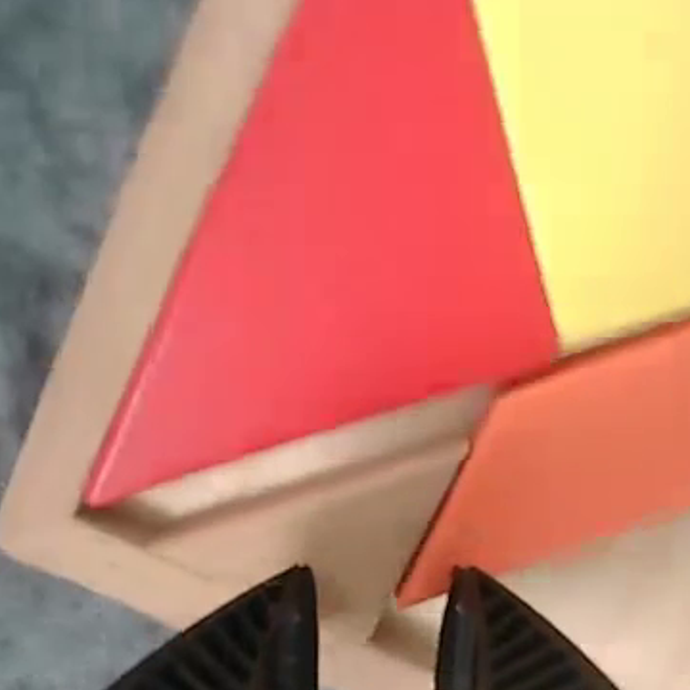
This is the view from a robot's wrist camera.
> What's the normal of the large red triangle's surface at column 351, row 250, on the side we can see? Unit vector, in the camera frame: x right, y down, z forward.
x=-0.06, y=0.19, z=-0.98
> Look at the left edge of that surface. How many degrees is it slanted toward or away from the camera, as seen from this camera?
3 degrees away from the camera
